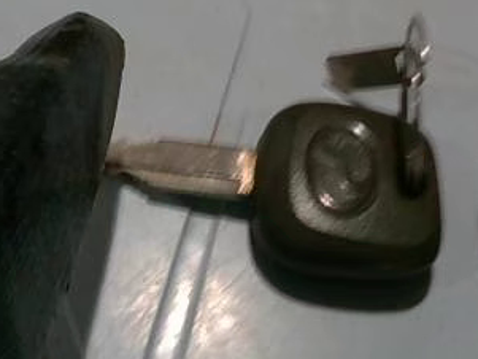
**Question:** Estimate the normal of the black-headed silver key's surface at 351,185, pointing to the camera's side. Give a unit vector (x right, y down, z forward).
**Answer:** x=0.05, y=-0.49, z=-0.87

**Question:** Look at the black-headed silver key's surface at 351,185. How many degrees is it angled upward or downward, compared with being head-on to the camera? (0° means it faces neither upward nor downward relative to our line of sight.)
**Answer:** 30° up

